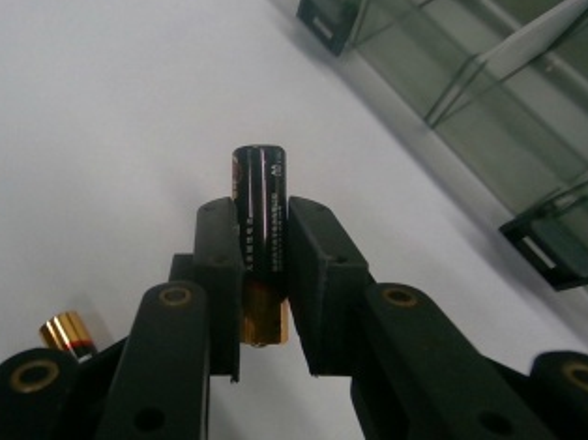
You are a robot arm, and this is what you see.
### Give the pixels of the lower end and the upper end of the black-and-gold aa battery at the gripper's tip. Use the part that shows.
(x=264, y=345) and (x=263, y=144)

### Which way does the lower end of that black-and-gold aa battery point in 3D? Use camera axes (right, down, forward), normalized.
x=0.01, y=1.00, z=0.01

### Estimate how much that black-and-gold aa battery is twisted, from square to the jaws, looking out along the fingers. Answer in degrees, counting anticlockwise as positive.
1

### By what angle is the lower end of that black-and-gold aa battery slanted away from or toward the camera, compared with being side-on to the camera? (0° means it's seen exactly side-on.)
away from the camera by 4°

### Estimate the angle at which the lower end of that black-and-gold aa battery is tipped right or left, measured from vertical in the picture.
0°

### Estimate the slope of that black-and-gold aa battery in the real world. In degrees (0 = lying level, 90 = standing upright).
17°

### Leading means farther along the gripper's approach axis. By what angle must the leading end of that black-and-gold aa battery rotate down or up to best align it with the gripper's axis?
turn it down by 72°

